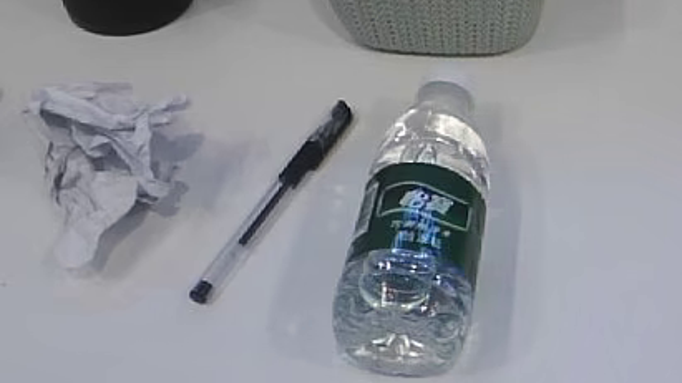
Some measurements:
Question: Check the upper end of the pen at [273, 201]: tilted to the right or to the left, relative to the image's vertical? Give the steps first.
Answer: Ends: upper [347, 104]; lower [195, 302]
Result: to the right

